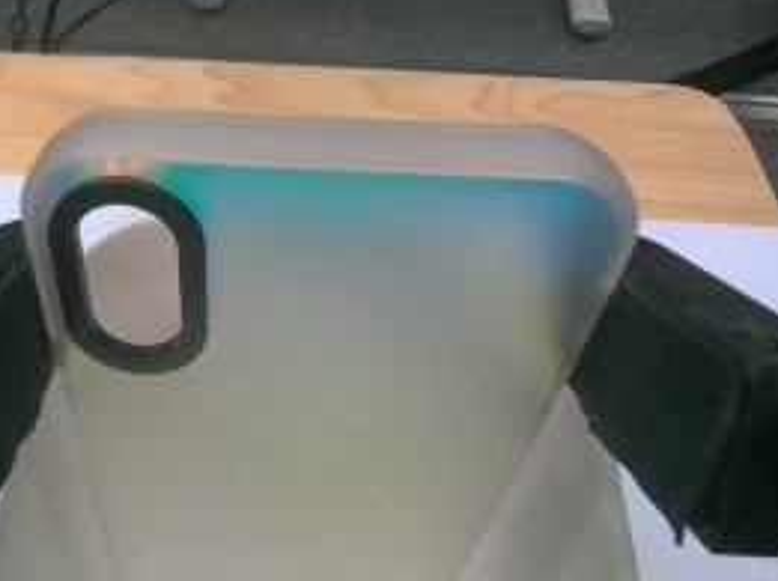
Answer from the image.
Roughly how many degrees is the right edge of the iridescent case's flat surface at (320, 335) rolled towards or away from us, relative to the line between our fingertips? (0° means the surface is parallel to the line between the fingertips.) towards us by 2°
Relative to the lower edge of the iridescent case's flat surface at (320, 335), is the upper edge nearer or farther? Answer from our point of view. nearer
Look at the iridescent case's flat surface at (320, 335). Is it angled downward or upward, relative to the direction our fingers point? downward
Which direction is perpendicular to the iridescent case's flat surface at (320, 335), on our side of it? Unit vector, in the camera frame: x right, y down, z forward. (0.15, 0.60, -0.79)
